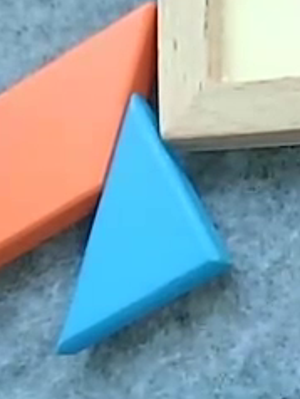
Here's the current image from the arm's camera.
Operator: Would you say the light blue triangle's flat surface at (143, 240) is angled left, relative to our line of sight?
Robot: yes
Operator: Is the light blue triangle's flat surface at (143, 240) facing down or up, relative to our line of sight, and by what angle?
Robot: up by 9°
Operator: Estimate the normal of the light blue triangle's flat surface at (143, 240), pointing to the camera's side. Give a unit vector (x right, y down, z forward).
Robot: (-0.39, -0.19, -0.90)
